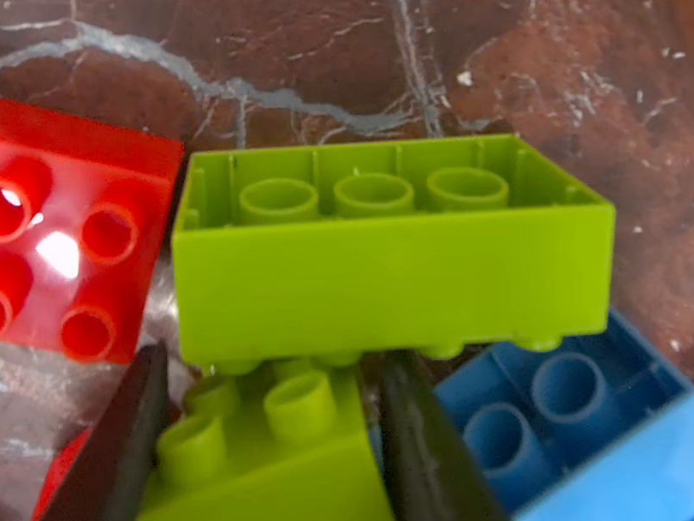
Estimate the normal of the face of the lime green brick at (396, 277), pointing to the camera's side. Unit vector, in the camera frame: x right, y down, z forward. x=0.14, y=0.41, z=-0.90
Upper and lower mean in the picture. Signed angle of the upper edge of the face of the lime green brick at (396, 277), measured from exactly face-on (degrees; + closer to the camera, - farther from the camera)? 26
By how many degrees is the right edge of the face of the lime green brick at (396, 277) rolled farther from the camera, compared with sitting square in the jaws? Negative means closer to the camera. 0
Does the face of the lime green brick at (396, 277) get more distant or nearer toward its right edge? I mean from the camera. More distant.
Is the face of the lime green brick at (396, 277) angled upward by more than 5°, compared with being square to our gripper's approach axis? Yep.
